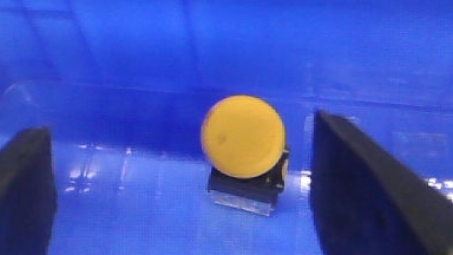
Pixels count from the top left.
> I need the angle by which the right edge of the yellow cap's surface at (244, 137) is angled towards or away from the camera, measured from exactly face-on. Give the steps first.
Normal (right, down, forward): (-0.06, -0.26, -0.96)
Result: 2 deg towards the camera
